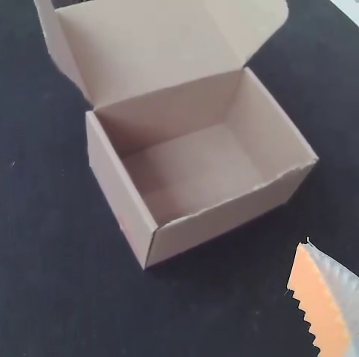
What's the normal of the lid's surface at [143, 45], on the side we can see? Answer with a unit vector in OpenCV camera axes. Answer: [0.26, -0.31, -0.92]
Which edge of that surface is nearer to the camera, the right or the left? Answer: left
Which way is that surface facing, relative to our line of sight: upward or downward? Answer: up
